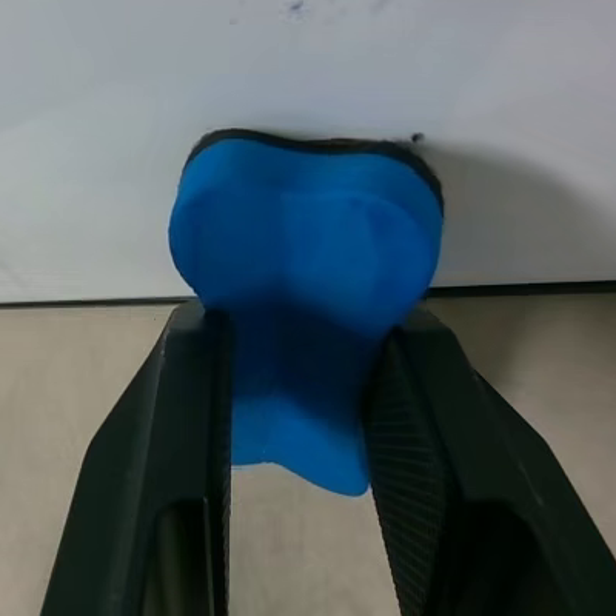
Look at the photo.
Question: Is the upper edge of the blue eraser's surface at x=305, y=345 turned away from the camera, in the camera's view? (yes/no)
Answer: no

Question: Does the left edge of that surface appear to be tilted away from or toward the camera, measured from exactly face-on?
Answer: away

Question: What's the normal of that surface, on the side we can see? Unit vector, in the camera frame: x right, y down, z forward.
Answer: x=-0.15, y=0.63, z=-0.76

